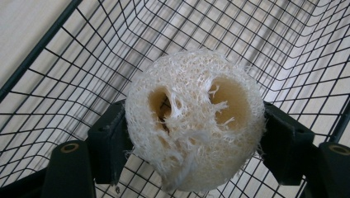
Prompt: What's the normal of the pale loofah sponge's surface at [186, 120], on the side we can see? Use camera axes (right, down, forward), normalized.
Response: (0.08, -0.26, -0.96)

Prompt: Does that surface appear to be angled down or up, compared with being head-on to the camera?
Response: up

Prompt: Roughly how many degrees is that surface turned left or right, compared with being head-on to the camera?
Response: 8 degrees right

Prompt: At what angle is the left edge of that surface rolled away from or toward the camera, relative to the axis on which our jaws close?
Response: 4 degrees toward the camera

